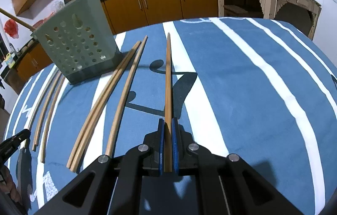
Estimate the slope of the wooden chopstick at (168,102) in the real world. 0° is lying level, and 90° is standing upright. 1°
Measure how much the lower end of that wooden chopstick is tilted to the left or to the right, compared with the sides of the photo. 0°
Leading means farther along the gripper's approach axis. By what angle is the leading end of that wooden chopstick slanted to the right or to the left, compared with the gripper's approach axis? 0°
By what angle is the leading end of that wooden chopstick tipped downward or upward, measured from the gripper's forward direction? upward by 33°
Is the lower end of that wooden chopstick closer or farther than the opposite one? closer
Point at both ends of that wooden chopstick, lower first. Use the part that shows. (168,171) and (168,32)
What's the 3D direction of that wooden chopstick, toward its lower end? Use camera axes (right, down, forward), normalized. x=0.00, y=0.83, z=-0.56
